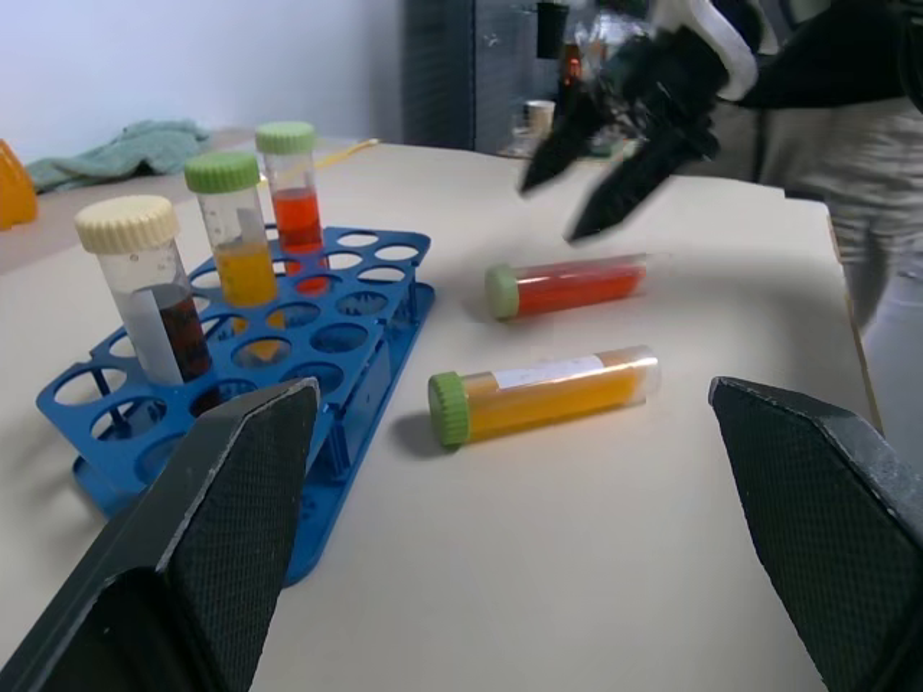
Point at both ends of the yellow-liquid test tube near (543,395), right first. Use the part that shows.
(660,370) and (431,419)
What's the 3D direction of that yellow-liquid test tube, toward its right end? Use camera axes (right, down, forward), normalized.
x=0.94, y=-0.17, z=0.29
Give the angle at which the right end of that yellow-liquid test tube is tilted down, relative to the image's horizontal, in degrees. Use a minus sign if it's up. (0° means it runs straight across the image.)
-12
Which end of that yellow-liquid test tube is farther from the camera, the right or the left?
Right
